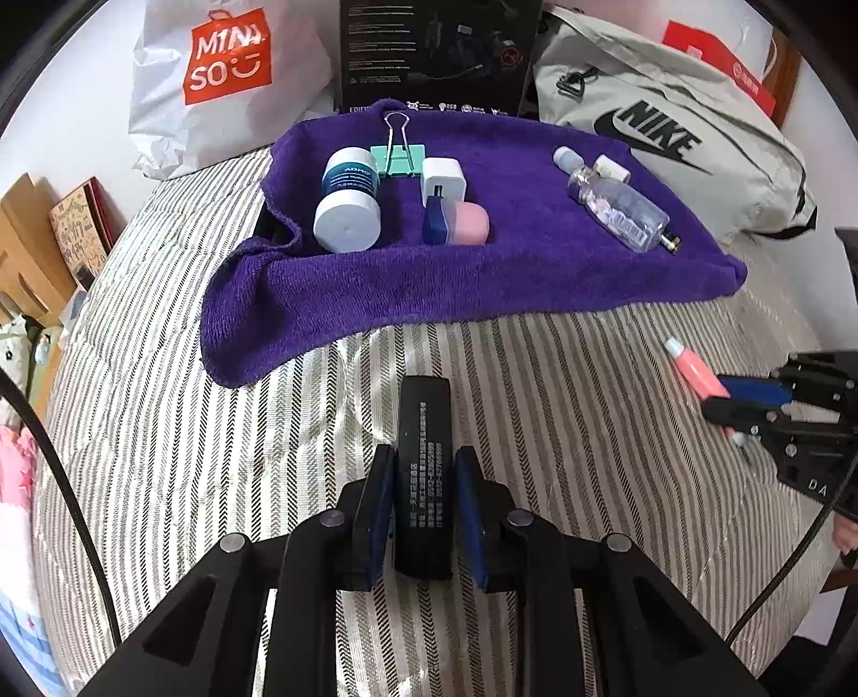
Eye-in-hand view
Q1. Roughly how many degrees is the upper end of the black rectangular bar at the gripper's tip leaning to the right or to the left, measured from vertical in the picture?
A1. 0 degrees

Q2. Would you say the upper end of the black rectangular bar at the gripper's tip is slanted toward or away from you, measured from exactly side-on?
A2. Away

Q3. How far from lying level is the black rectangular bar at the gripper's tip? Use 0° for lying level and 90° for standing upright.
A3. 1 degree

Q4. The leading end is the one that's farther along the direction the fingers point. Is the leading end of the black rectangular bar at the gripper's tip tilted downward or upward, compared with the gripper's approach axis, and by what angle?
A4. 47 degrees up

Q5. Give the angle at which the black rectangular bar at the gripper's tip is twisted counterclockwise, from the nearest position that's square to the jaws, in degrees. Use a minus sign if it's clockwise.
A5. 1

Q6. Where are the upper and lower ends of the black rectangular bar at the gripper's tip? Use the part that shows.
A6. 423,375 and 424,581

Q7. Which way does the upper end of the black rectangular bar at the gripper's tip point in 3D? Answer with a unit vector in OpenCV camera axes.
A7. x=-0.01, y=-0.85, z=0.52

